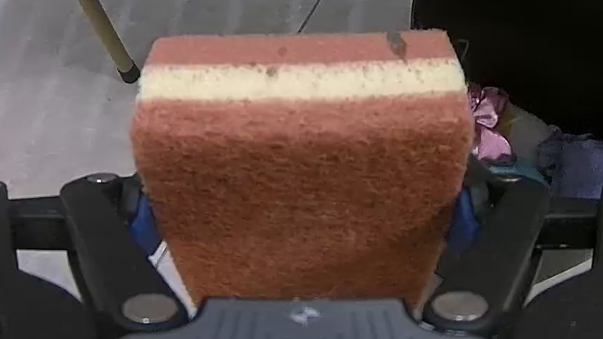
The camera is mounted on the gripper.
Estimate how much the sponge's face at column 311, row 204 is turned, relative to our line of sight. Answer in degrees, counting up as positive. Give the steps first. Normal (right, down, forward): x=0.02, y=0.71, z=-0.71
Result: -49
